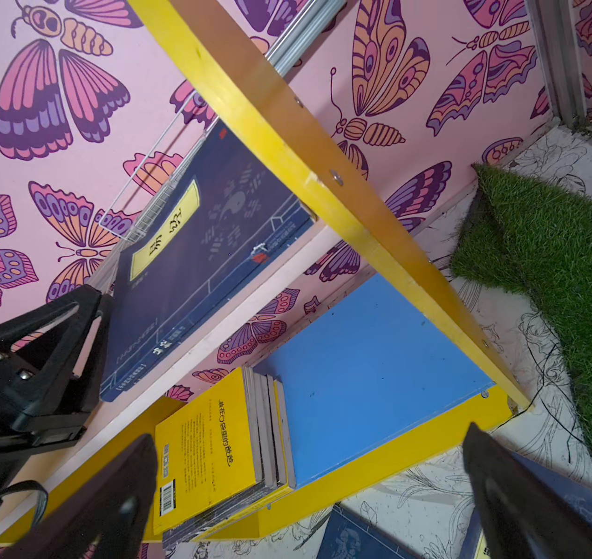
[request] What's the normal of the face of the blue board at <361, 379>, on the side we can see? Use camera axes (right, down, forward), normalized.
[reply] x=-0.67, y=-0.44, z=-0.59
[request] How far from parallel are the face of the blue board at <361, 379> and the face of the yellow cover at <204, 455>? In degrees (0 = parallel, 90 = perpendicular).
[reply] 7°.
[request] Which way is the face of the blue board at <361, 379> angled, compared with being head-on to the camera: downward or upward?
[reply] Upward.
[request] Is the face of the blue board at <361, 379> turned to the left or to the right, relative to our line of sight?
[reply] To the left.
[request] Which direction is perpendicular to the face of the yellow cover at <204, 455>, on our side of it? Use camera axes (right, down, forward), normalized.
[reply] x=-0.64, y=-0.36, z=-0.68
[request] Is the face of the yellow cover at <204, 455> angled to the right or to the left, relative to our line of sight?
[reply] To the left.
